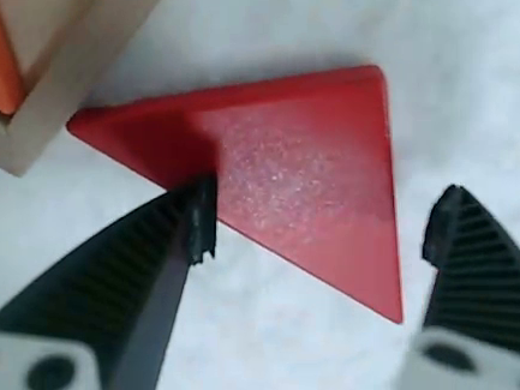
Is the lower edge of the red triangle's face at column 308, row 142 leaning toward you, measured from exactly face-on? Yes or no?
No
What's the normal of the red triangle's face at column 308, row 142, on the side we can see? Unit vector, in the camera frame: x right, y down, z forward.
(-0.01, 0.61, -0.79)
